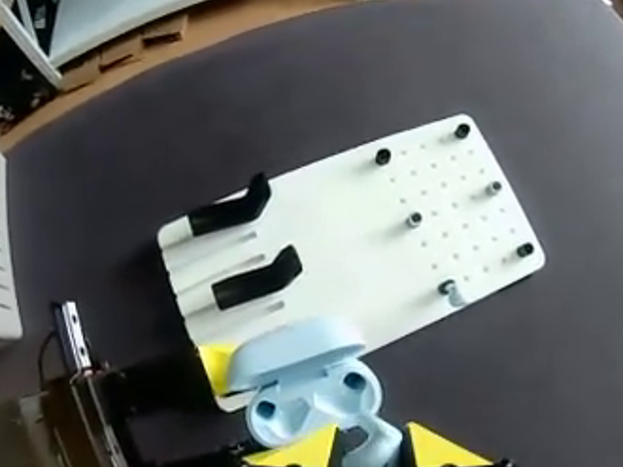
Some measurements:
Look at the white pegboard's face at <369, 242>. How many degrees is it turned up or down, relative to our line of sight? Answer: 15° up
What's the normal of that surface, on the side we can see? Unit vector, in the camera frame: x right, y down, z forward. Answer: [-0.03, -0.29, -0.96]
